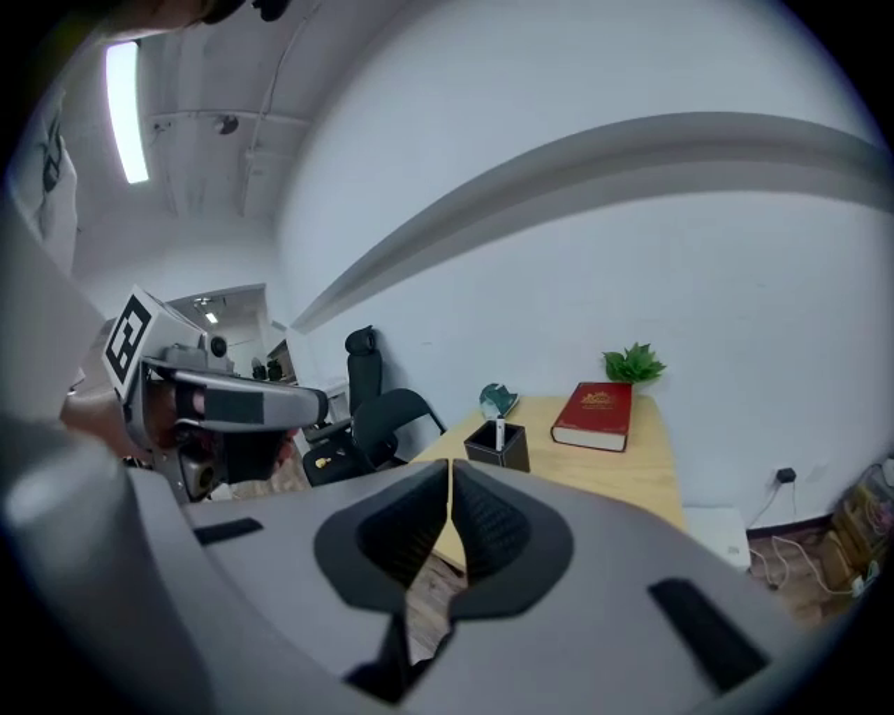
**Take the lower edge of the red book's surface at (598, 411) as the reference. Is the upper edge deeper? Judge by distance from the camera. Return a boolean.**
True

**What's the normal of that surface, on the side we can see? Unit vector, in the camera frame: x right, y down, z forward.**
(-0.27, -0.95, -0.16)

